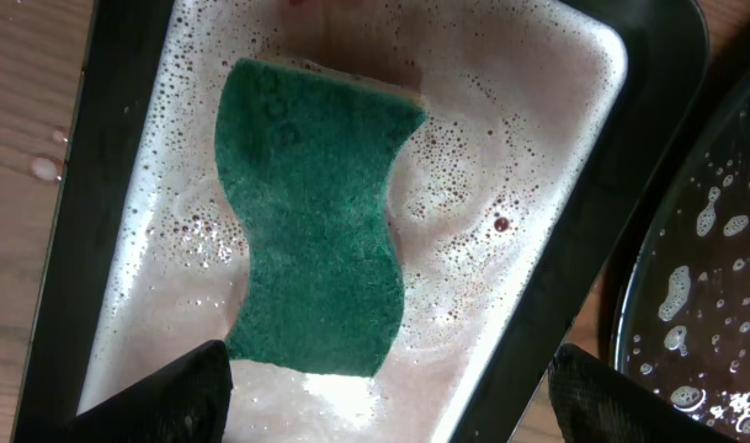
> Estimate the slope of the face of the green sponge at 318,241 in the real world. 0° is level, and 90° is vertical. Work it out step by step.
Normal (right, down, forward): (0.11, 0.28, -0.95)
Up: (0.09, 0.27, -0.96)
Result: 1°.
